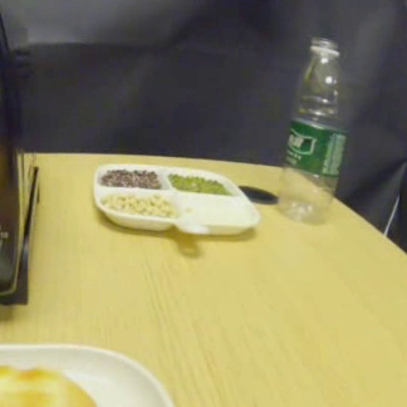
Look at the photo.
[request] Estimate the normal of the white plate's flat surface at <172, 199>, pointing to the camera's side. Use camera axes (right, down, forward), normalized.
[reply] (0.16, -0.91, -0.39)
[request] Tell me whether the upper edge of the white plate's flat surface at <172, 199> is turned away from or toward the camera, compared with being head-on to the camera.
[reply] Away
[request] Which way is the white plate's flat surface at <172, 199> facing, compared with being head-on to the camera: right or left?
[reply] Right
